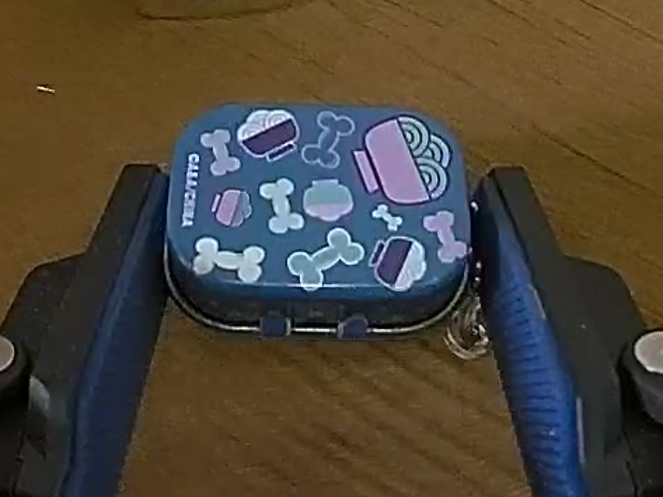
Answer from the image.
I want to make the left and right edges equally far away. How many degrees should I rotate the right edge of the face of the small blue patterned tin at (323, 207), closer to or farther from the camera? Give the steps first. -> Normal (right, down, forward): (-0.04, -0.32, -0.95)
Result: Turn it farther from the camera by 3 degrees.
